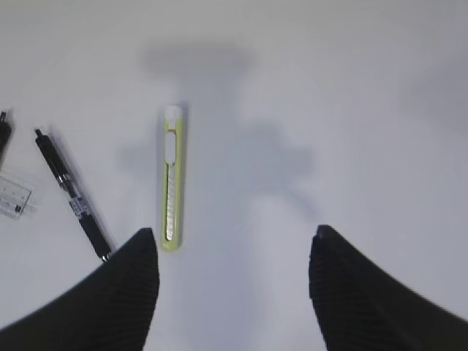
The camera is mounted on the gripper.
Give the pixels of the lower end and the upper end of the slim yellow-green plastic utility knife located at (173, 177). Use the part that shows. (171, 251) and (174, 105)
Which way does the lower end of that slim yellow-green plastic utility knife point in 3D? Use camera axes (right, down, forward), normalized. (-0.01, 1.00, 0.01)
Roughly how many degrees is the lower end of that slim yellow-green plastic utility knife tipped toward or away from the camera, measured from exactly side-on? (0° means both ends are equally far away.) away from the camera by 1°
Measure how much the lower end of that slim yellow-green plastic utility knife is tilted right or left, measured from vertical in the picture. left by 1°
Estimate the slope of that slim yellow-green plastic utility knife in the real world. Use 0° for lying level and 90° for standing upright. 5°
